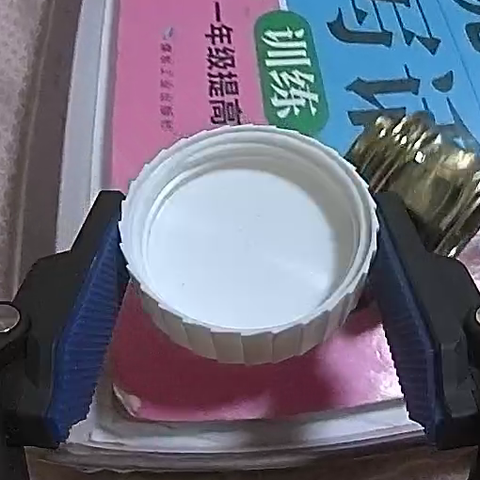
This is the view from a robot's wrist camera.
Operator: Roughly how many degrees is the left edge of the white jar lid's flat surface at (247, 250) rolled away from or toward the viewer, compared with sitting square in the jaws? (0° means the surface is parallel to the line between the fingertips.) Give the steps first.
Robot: Normal (right, down, forward): (-0.03, -0.50, -0.87)
Line between the fingertips: (1.00, 0.01, -0.01)
Result: away from the viewer by 1 deg
